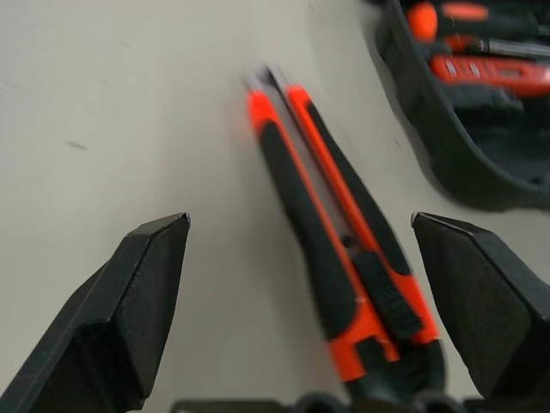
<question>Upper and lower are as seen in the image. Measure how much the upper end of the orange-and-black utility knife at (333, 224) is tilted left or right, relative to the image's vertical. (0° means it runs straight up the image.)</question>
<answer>Left by 23°.</answer>
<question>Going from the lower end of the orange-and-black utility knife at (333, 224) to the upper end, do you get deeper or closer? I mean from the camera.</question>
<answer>Deeper.</answer>
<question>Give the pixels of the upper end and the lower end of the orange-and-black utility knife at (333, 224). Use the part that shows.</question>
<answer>(265, 66) and (408, 400)</answer>
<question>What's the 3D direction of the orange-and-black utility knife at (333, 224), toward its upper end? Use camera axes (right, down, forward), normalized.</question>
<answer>[-0.29, -0.84, 0.45]</answer>
